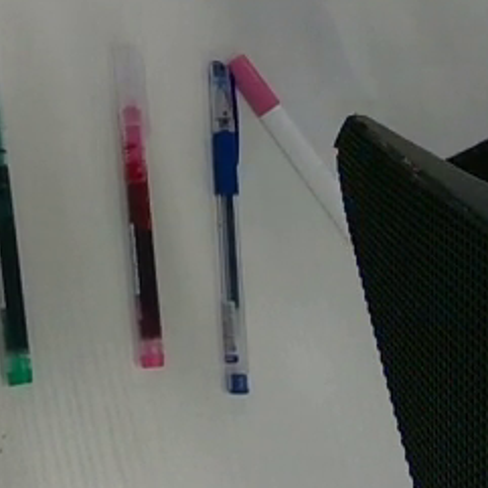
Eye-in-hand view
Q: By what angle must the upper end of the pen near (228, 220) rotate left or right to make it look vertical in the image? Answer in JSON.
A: {"turn": "right", "degrees": 3}
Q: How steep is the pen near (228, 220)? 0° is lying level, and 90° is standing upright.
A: 2°
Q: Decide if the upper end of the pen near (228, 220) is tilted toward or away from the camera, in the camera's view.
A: away
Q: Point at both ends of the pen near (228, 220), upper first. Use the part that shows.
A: (220, 61) and (235, 393)
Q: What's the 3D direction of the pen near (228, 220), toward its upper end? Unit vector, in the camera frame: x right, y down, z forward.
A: (-0.04, -0.99, 0.14)
